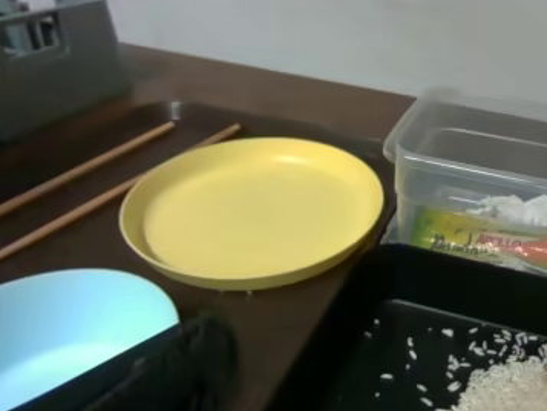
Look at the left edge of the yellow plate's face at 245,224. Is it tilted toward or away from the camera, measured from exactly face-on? Away
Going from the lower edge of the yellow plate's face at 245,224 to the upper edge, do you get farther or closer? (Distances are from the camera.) Farther
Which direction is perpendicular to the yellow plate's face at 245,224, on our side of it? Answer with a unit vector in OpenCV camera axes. [-0.10, -0.81, -0.57]
